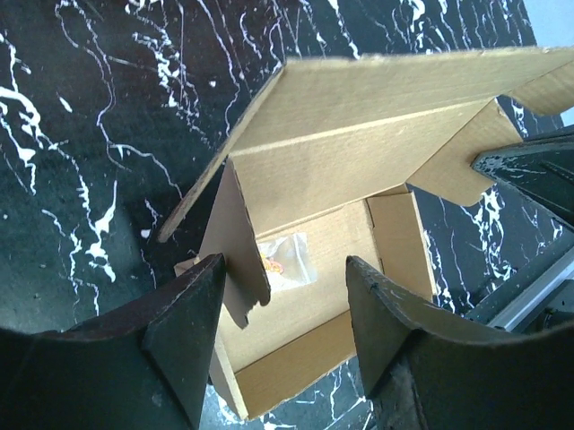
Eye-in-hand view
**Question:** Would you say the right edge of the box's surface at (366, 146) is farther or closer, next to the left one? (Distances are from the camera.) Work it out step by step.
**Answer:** Normal (right, down, forward): (0.42, 0.87, -0.26)
Result: Farther

